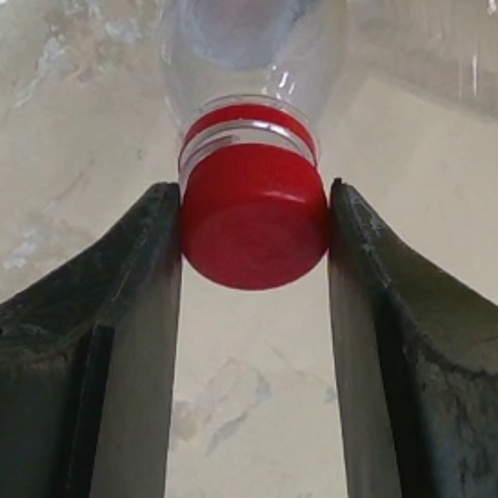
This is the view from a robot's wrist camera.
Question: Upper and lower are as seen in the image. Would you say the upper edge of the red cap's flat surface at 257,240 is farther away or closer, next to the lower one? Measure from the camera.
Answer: closer

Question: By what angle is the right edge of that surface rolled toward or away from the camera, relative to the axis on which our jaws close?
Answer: 5 degrees away from the camera

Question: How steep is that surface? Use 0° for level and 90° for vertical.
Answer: 28 degrees

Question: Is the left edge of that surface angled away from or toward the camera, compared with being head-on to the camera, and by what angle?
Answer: 6 degrees toward the camera

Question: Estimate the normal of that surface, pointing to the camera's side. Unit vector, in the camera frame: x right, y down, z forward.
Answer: [0.07, 0.75, -0.66]

